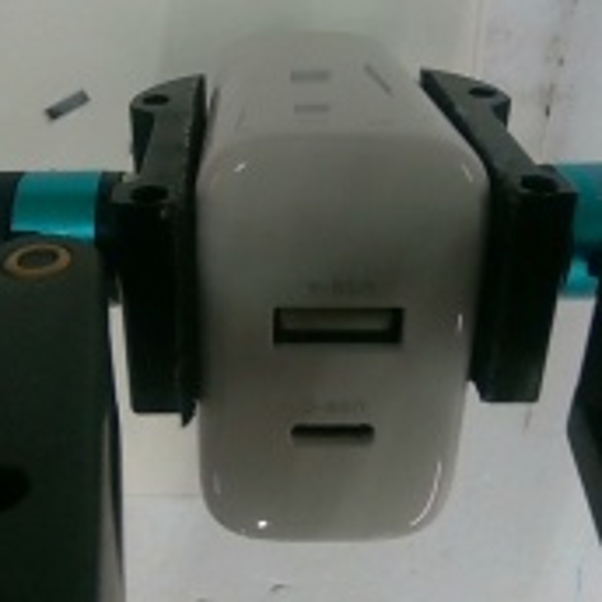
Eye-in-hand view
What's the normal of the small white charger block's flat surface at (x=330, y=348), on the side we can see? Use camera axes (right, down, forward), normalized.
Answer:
(0.08, 0.45, -0.89)
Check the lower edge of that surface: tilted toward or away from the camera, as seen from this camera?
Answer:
away from the camera
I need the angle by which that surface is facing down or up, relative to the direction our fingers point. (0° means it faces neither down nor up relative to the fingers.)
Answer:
1 degree down
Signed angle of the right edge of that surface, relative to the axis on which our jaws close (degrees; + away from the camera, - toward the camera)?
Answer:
1
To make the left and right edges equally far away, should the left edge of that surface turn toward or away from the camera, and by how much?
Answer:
turn it 7 degrees away from the camera
